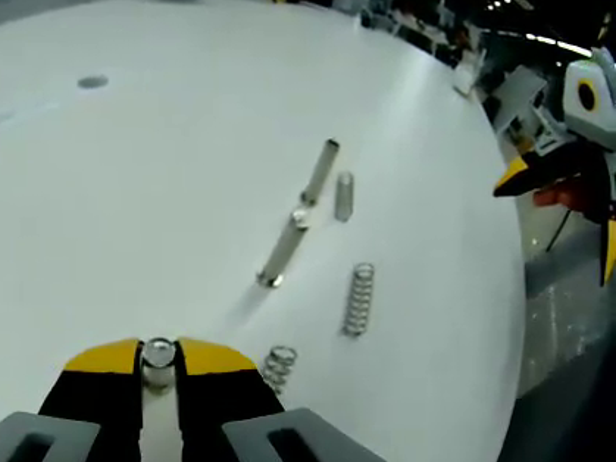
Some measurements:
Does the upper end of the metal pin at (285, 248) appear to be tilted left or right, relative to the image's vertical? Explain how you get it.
Ends: upper (304, 209); lower (264, 286)
Result: Right

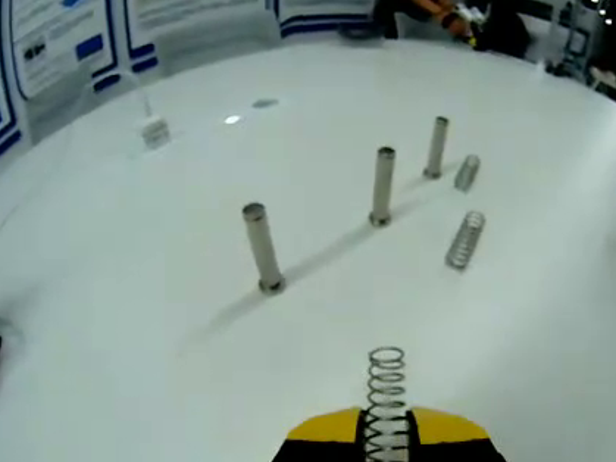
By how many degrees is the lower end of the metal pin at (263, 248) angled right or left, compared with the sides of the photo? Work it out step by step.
Ends: lower (275, 293); upper (251, 203)
Result: 15 degrees right

